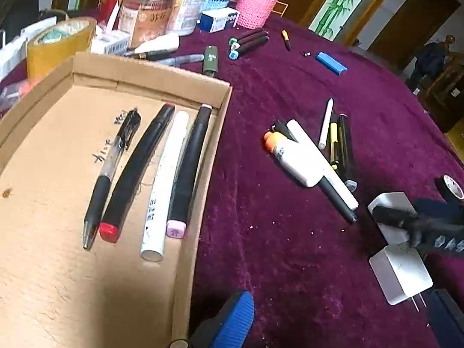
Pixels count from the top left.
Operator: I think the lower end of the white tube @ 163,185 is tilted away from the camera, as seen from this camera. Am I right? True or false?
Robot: false
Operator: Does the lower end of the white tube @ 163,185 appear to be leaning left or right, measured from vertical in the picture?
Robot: left
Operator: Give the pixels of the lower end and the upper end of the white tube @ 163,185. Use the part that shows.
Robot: 150,261 and 186,112
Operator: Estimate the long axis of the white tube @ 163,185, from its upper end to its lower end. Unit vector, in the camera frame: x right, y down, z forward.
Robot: x=-0.02, y=0.69, z=-0.72
